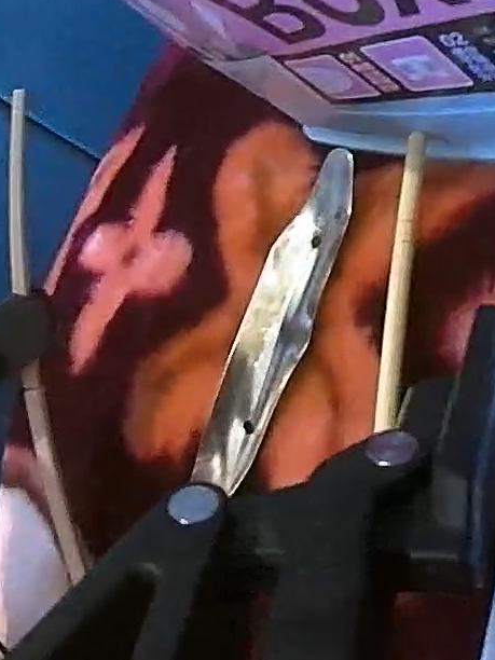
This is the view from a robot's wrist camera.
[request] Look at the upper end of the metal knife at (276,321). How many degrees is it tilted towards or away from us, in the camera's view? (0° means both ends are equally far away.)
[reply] 8 degrees towards us
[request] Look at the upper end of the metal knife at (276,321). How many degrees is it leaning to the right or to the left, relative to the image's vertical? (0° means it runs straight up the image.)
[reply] 23 degrees to the right
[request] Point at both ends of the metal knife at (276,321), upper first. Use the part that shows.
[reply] (352,154) and (211,490)
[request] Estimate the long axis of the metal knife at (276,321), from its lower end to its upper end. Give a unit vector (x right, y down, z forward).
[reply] (0.40, -0.90, -0.15)
